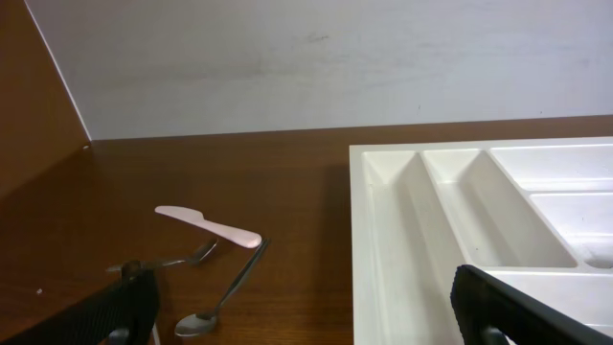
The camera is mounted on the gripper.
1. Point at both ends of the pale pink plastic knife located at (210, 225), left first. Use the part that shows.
(157, 204) and (259, 244)
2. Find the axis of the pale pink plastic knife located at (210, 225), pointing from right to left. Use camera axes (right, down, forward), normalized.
(-0.84, -0.18, 0.51)
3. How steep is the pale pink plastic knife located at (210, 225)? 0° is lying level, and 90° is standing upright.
1°.
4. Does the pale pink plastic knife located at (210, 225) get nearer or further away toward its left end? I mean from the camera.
Further away.
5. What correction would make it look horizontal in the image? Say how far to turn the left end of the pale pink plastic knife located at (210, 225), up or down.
Turn it down by 22°.
